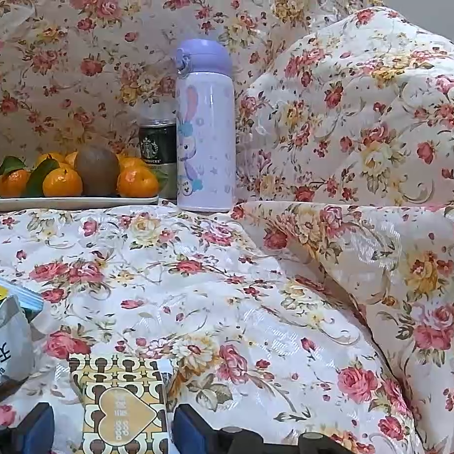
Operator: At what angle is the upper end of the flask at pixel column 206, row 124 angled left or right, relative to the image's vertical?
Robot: Left by 2 deg
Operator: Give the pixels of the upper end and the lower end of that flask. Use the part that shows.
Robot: column 201, row 38 and column 206, row 212
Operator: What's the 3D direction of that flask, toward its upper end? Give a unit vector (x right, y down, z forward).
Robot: (0.05, -0.99, -0.13)
